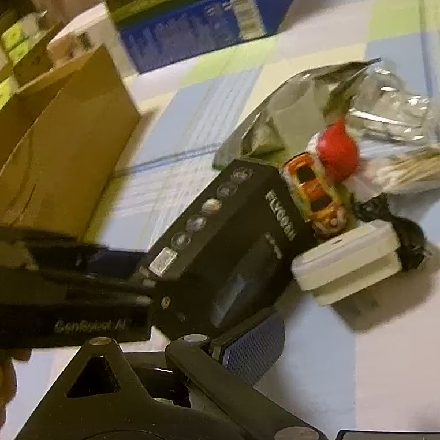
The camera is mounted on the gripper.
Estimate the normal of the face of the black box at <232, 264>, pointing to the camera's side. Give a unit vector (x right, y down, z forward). [0.55, 0.11, -0.83]
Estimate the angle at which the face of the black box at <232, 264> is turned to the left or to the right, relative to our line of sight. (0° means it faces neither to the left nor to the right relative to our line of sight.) 36° to the right.
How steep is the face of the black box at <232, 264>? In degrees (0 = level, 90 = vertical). 79°.
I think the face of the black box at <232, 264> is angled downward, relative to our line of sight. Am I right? Yes.
